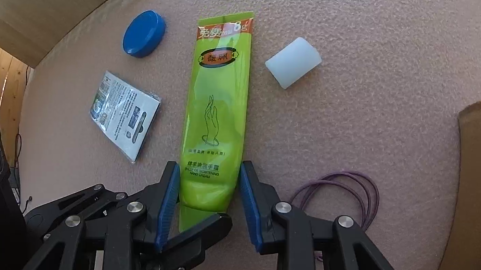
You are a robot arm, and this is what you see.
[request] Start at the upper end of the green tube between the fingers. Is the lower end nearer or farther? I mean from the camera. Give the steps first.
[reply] Ends: lower (200, 234); upper (223, 8)
Axis, upper to lower (right, down, forward): [-0.08, 0.99, -0.15]
Result: Nearer.
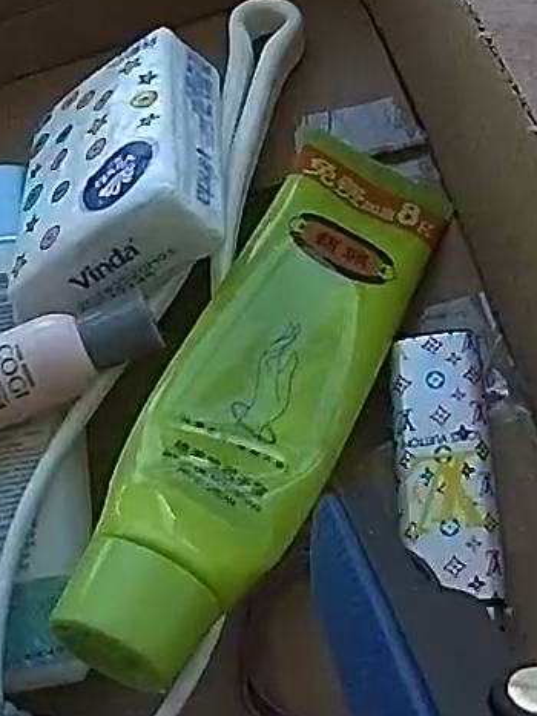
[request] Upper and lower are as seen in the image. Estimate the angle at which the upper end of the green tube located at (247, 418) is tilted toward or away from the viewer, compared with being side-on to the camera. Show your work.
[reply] Ends: upper (379, 156); lower (103, 673)
Axis, lower to upper (right, down, forward): [0.36, -0.69, 0.63]
Result: 39° away from the viewer.
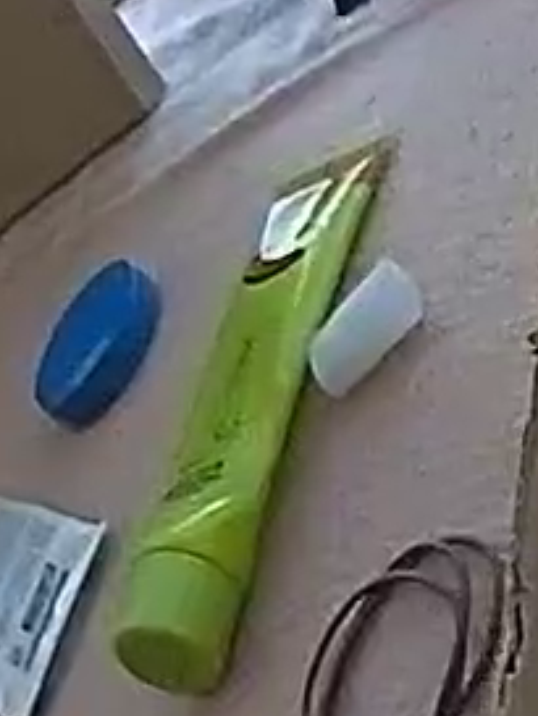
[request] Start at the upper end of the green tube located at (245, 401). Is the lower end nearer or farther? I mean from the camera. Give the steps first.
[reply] Ends: lower (159, 689); upper (358, 122)
Axis, upper to lower (right, down, forward): [-0.28, 0.72, -0.64]
Result: Nearer.
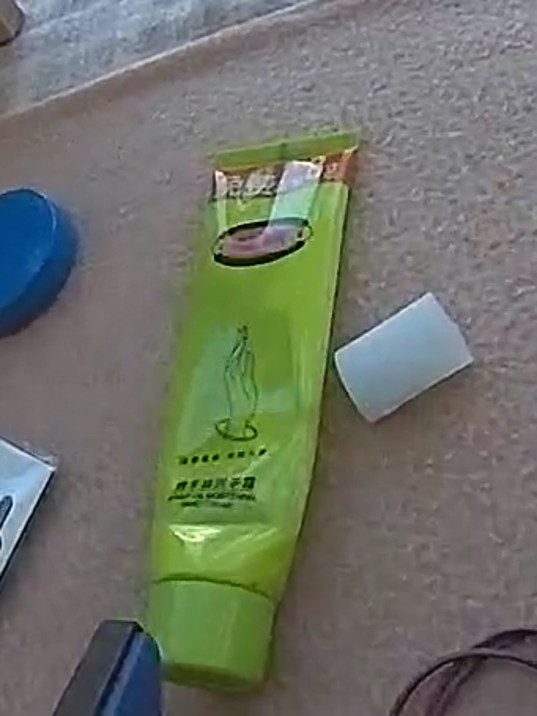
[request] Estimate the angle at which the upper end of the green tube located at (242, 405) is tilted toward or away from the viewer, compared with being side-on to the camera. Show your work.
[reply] Ends: upper (292, 125); lower (200, 686)
Axis, lower to upper (right, down, forward): [0.13, -0.84, 0.53]
Result: 32° away from the viewer.
